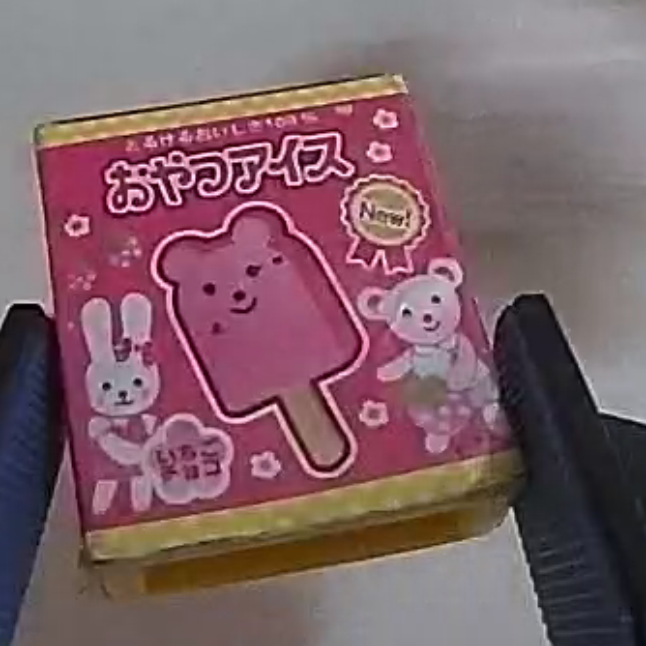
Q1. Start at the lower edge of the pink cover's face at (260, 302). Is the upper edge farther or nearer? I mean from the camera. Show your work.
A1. Normal (right, down, forward): x=0.05, y=-0.41, z=-0.91
Result: Farther.

